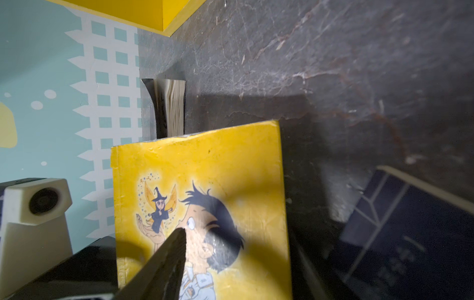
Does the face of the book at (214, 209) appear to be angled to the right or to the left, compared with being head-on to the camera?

To the left

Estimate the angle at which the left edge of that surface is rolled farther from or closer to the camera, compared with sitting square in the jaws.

Farther from the camera by 29 deg

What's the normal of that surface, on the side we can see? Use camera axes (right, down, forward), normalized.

[-0.48, 0.05, -0.88]

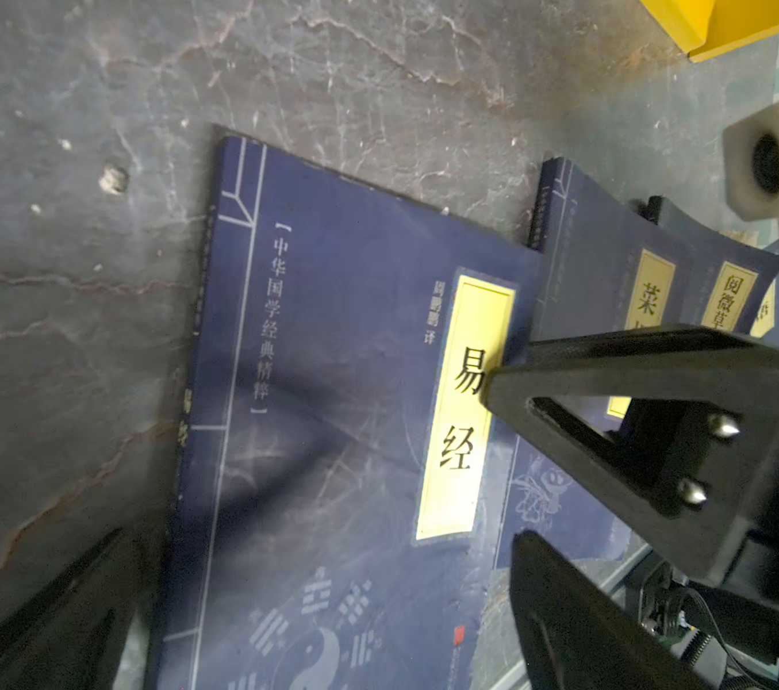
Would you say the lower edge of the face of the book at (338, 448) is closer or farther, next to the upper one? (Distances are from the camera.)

Farther

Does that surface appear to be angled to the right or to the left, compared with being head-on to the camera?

To the right

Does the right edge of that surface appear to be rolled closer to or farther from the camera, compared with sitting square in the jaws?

Farther from the camera

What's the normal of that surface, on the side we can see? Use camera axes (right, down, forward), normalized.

[0.66, 0.11, -0.74]

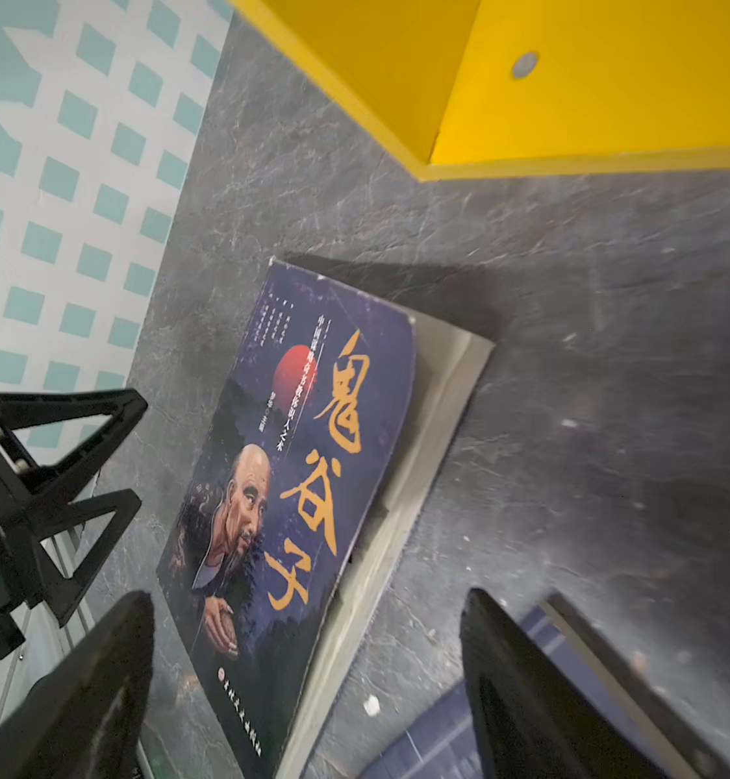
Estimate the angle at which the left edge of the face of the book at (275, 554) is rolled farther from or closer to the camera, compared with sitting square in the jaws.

Farther from the camera by 49 deg

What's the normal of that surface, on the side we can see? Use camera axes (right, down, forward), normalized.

[-0.66, -0.18, -0.73]

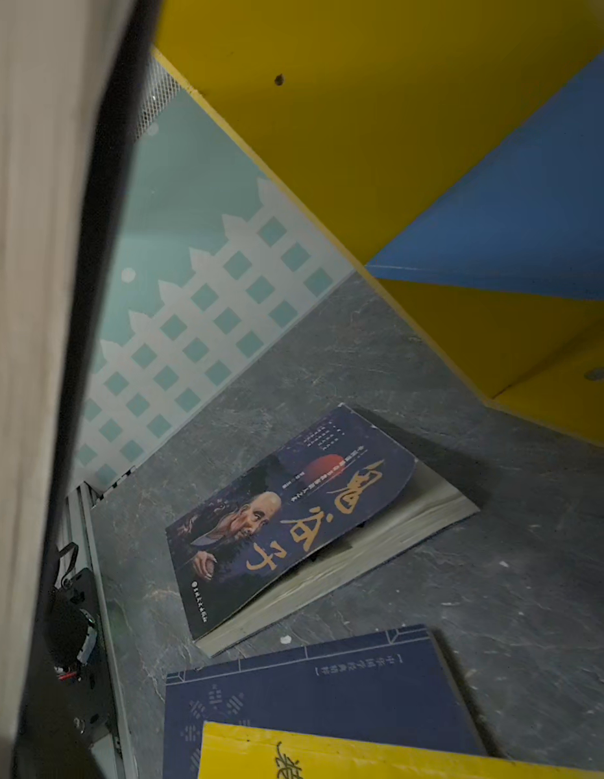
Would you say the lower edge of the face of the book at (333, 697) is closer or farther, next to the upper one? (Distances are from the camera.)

Closer

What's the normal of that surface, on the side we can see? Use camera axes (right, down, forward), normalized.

[-0.57, -0.69, -0.46]

